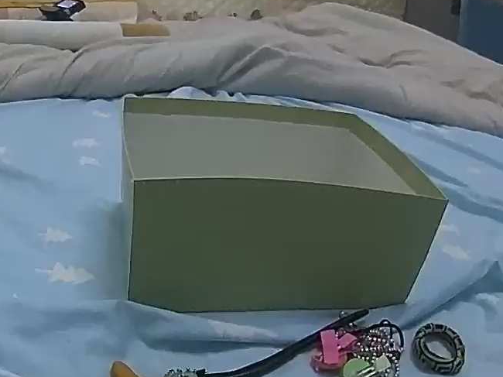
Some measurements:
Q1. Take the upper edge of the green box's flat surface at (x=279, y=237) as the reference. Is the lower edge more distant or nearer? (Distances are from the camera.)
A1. More distant.

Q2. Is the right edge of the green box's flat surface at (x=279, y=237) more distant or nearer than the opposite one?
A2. More distant.

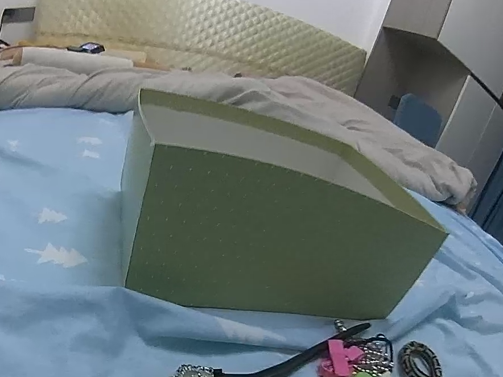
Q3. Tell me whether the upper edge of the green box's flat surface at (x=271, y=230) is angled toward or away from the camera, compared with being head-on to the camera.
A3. Toward.

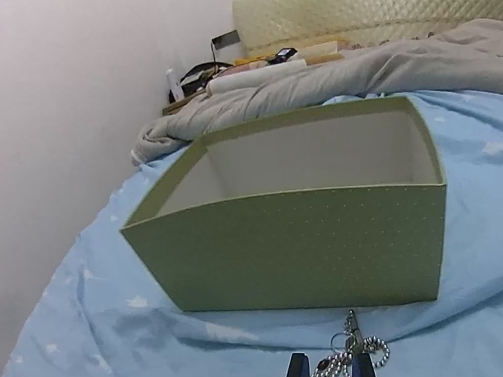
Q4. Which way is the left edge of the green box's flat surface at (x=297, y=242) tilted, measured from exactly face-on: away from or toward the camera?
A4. Away.

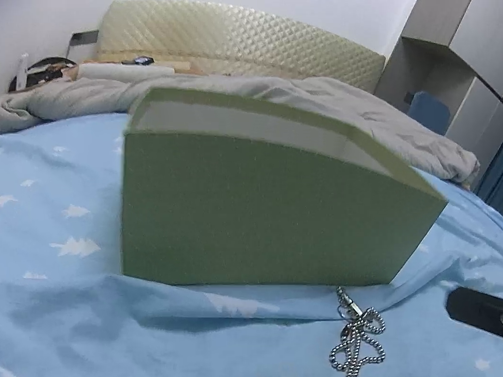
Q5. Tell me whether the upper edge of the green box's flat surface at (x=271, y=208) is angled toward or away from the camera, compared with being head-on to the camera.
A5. Toward.

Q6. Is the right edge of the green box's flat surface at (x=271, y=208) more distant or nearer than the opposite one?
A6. More distant.

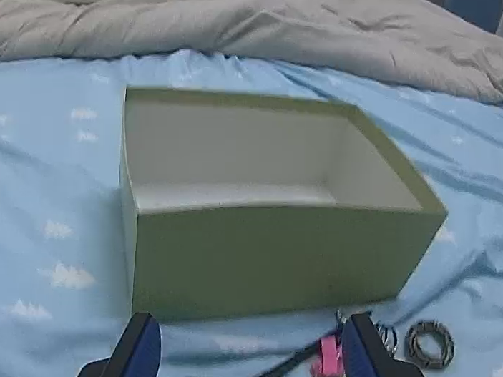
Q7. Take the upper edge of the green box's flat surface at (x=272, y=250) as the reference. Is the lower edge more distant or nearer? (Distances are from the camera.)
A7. More distant.

